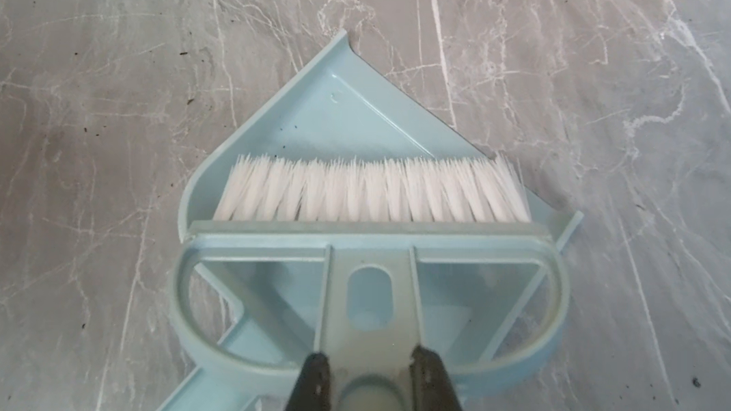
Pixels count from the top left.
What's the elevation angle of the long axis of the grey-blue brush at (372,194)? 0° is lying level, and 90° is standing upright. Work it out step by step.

Ends: left (212,191); right (531,196)
Axis, right to left (right, down, forward): x=-1.00, y=-0.02, z=0.01
Up: x=0.03, y=-0.26, z=-0.96
Result: 2 degrees

